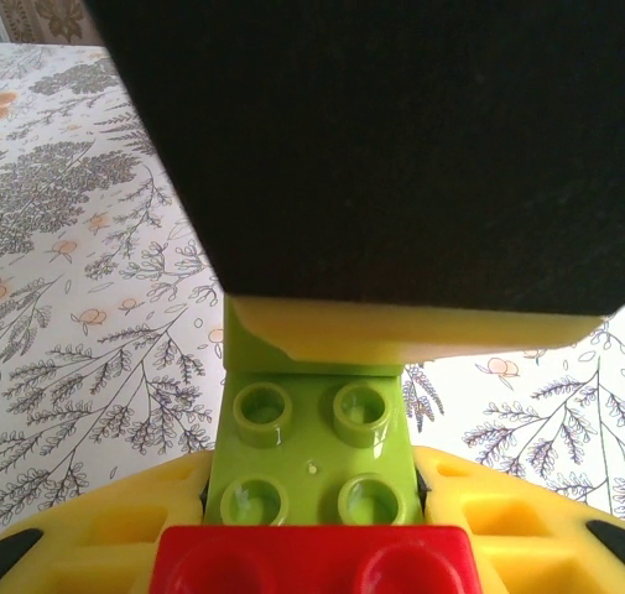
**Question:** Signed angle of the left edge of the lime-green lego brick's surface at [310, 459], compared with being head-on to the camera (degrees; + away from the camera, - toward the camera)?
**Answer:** 0

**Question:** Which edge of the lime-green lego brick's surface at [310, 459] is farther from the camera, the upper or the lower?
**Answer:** the upper edge

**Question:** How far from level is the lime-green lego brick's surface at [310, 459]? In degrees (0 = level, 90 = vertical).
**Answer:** 1°

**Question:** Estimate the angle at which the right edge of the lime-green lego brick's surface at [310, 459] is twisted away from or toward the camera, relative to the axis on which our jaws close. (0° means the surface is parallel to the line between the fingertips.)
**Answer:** 0°

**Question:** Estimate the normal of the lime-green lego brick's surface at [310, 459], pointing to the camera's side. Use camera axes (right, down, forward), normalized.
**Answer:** x=0.00, y=-0.72, z=-0.70

